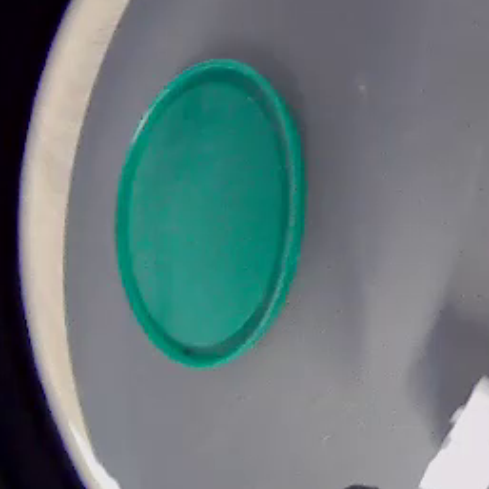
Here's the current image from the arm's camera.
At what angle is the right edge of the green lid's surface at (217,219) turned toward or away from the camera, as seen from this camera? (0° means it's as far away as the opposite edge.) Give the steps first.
Normal (right, down, forward): x=-0.52, y=-0.03, z=-0.85
Result: 35 deg toward
